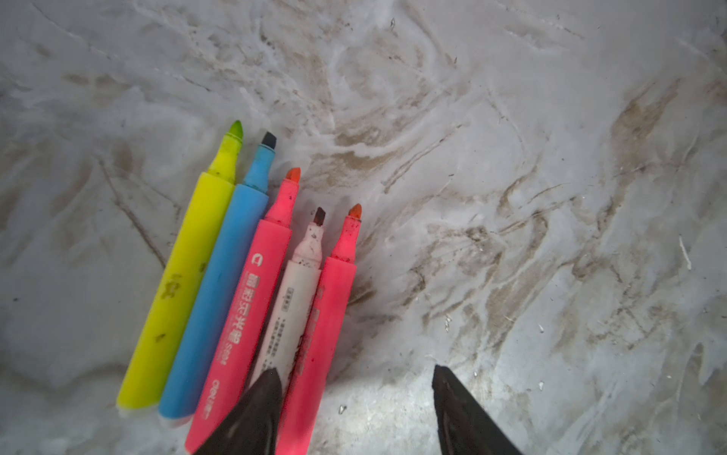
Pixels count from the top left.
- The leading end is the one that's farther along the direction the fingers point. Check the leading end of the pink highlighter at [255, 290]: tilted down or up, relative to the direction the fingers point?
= Up.
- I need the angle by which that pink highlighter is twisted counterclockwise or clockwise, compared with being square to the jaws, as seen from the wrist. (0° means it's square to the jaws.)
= Clockwise by 21 degrees.
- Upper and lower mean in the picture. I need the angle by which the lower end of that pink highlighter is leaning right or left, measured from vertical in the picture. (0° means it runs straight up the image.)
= Left by 18 degrees.
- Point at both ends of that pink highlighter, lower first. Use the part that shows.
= [203, 454] and [296, 166]
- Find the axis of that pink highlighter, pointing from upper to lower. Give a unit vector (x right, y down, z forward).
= [-0.30, 0.95, -0.14]
